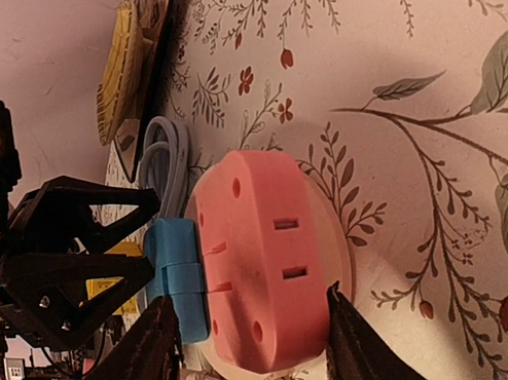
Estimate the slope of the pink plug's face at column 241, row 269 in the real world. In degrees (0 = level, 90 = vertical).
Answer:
5 degrees
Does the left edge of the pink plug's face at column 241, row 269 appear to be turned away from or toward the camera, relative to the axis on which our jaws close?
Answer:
away
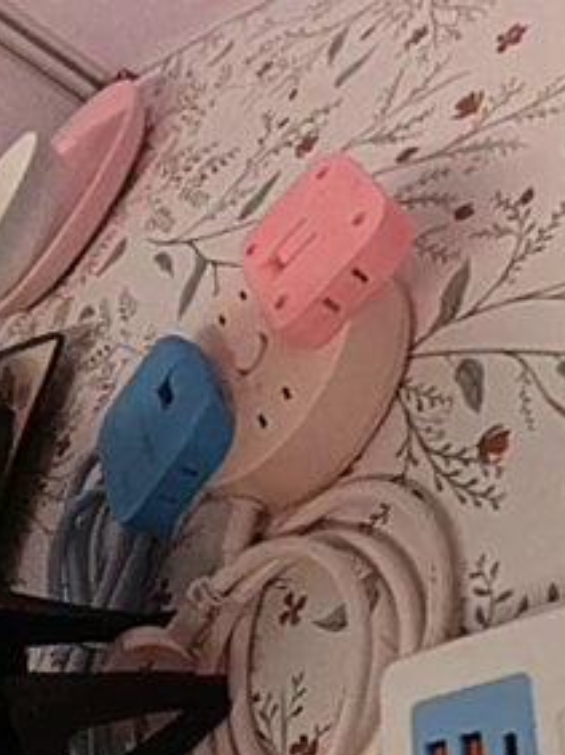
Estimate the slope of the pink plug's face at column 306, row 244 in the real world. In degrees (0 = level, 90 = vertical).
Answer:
5 degrees
